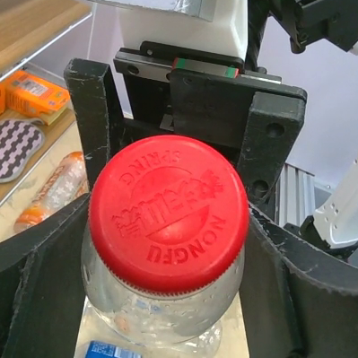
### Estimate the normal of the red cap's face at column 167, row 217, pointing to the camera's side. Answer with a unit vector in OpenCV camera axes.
x=-0.04, y=-0.41, z=-0.91

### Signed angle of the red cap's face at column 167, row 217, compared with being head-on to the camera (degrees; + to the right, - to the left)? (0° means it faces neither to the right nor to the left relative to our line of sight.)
-4

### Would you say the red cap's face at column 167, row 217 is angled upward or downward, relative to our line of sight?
Up

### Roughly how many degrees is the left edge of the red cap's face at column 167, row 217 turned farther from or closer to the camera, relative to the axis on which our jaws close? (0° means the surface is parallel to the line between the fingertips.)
3 deg farther

